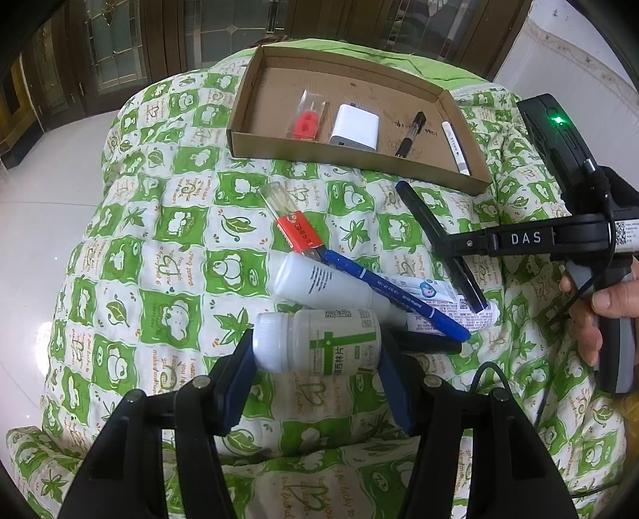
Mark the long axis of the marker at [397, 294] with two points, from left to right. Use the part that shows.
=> [324, 252] and [469, 338]
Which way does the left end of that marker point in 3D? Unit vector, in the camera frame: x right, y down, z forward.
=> (-0.87, -0.49, 0.01)
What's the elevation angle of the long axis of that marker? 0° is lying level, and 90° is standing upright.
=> 1°
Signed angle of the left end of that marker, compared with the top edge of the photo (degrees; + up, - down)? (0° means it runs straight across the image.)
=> 31
